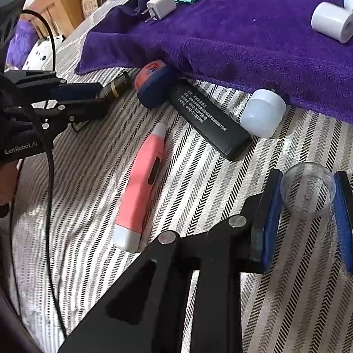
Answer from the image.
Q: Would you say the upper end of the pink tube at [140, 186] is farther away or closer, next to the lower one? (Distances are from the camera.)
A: Farther away
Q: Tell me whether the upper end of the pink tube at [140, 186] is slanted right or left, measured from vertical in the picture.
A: Right
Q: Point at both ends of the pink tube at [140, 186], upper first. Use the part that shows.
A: [163, 123] and [125, 252]
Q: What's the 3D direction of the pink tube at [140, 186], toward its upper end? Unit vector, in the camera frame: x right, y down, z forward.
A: x=0.29, y=-0.91, z=0.29
